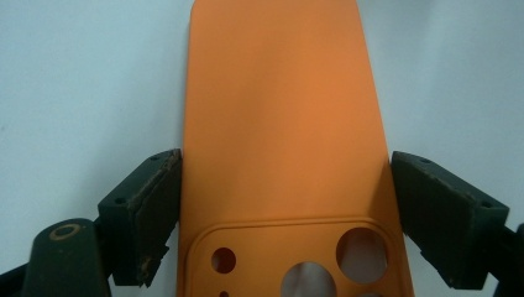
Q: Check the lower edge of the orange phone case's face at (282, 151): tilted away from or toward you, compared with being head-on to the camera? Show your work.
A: Normal (right, down, forward): x=0.01, y=-0.35, z=-0.94
Result: toward
